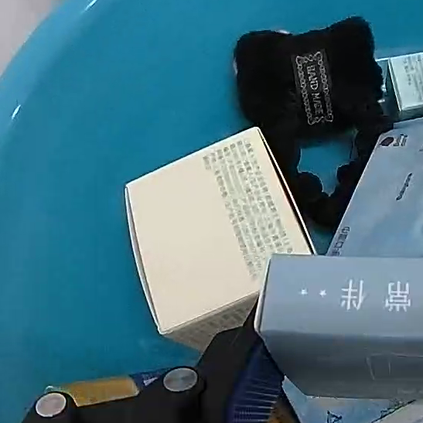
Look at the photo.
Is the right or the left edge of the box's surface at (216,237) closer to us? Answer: the right edge
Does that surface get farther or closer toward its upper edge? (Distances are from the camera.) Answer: farther
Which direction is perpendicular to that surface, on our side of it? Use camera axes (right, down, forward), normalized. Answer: x=-0.33, y=-0.42, z=-0.85
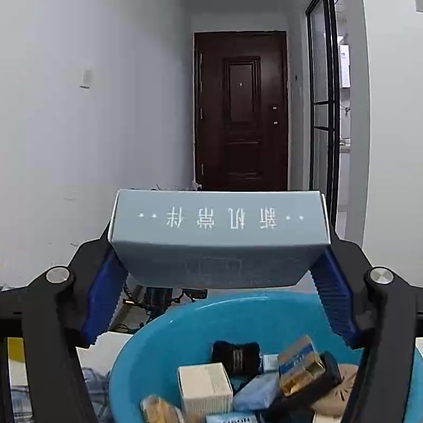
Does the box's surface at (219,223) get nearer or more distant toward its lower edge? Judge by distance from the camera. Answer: nearer
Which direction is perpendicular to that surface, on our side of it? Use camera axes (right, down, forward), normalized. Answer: x=0.00, y=-0.43, z=-0.90
